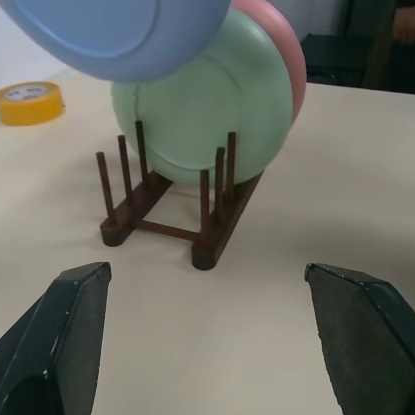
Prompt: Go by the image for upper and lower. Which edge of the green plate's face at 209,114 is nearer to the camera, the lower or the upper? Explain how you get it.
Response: Normal (right, down, forward): [-0.26, 0.50, -0.83]
Result: Upper

